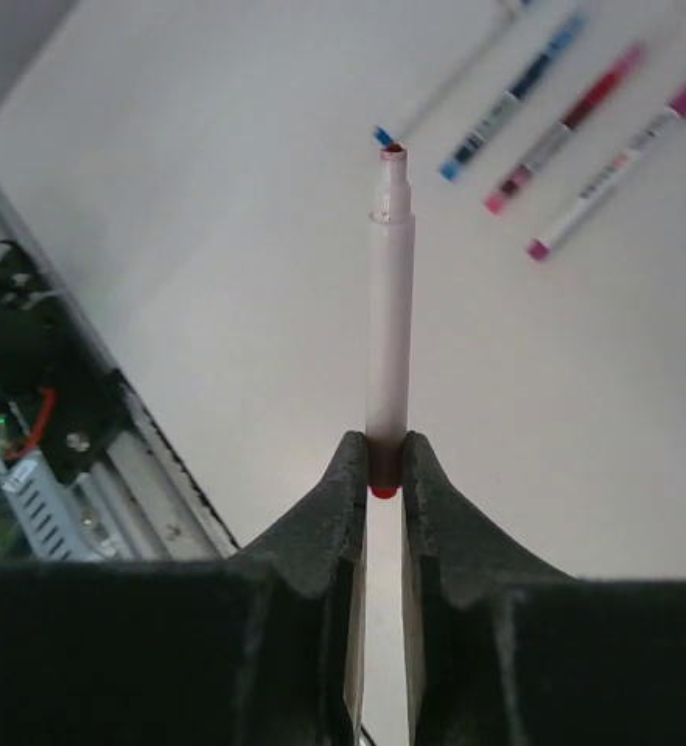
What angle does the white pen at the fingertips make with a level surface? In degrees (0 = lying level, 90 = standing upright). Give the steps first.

Ends: lower (x=383, y=498); upper (x=399, y=145)
Axis, upper to lower (right, down, forward): [0.00, 0.86, 0.51]
Up: [-0.45, -0.18, -0.87]
Result: 37°.

